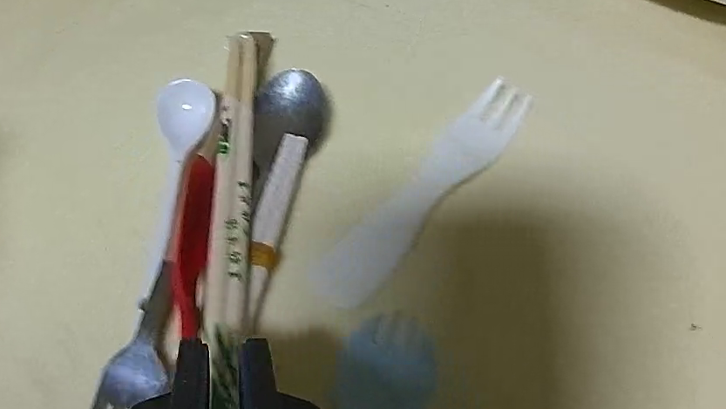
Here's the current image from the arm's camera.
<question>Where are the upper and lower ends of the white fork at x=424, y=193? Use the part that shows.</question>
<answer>x=521, y=87 and x=322, y=296</answer>
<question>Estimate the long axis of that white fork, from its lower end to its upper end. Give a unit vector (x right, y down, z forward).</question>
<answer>(0.66, -0.63, 0.42)</answer>
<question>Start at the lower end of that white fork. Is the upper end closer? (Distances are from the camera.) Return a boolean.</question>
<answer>False</answer>
